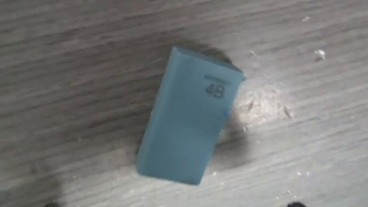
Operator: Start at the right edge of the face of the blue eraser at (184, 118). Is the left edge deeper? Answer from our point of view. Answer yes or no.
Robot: No.
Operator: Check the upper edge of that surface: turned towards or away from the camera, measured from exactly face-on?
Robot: Towards.
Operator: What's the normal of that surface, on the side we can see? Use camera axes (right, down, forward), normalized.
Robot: [0.23, 0.42, -0.88]
